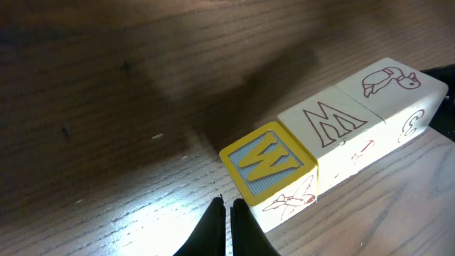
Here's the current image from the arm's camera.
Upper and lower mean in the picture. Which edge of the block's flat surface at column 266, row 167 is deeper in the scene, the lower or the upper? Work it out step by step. Normal (right, down, forward): x=-0.24, y=-0.57, z=-0.78
Result: Upper
